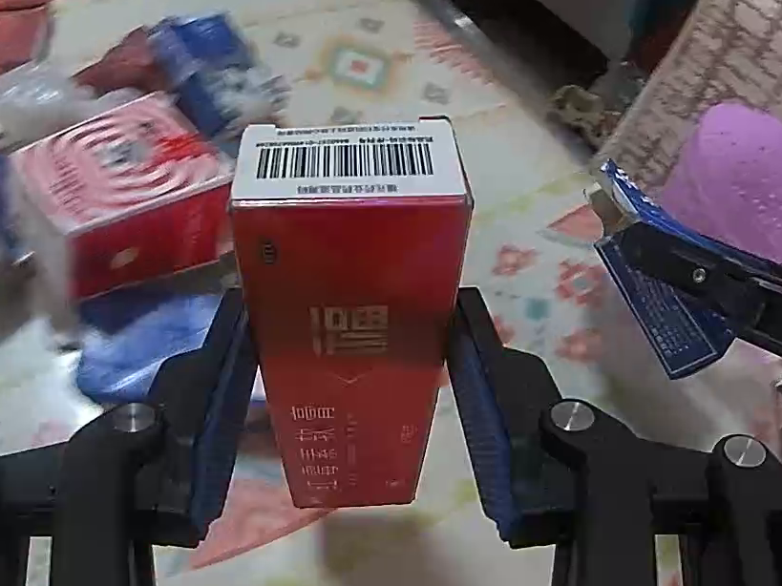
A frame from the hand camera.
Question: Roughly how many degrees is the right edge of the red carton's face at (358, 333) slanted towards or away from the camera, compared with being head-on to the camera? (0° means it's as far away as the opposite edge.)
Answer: 4 degrees away

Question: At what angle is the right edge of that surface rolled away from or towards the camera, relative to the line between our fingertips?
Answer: 2 degrees away

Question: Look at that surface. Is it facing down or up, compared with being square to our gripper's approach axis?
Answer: Down

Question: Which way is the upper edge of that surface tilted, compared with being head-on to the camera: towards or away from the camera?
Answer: Towards

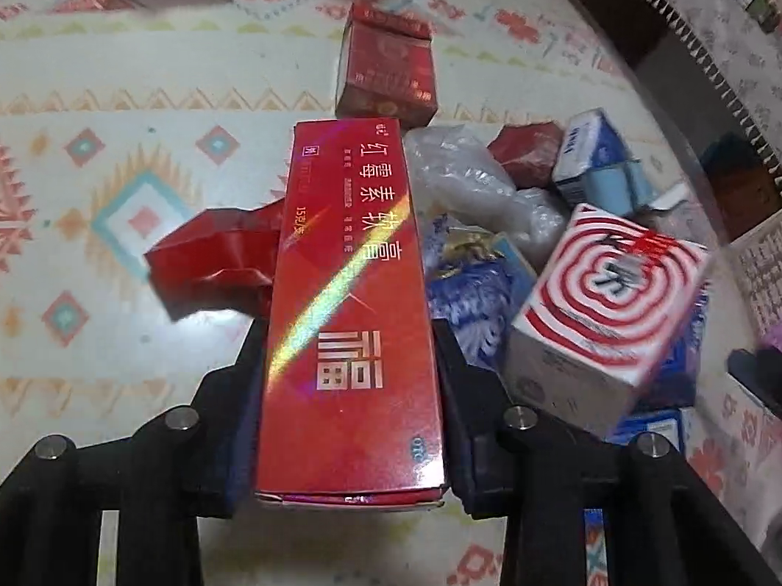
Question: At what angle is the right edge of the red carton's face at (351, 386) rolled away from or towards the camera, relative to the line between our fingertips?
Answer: 4 degrees towards

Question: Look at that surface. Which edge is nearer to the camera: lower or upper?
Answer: Lower

